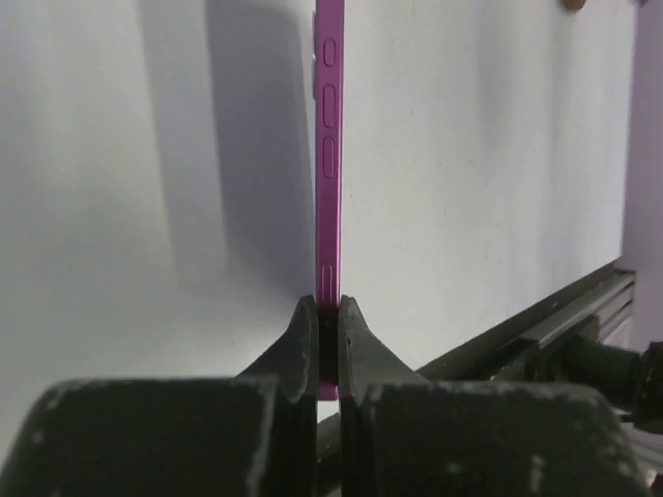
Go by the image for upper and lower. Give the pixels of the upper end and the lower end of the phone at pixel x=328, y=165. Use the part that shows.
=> x=330, y=0 and x=326, y=309
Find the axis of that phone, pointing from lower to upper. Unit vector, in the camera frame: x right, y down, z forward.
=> (0.02, -0.98, -0.21)
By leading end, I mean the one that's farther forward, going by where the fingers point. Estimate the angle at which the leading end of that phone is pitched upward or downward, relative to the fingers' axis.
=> 52 degrees upward
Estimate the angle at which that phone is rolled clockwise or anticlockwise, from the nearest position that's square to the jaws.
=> 2 degrees clockwise
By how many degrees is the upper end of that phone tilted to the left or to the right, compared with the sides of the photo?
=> 1 degree to the right
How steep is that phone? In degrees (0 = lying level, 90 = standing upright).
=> 6 degrees
